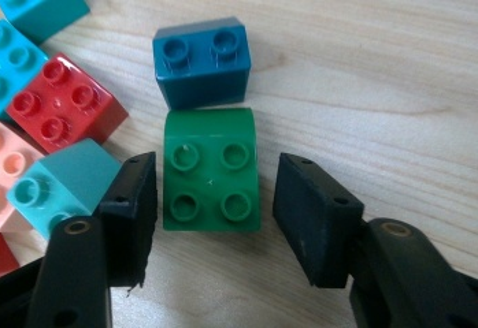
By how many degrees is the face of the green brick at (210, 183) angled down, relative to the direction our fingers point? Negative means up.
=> -21
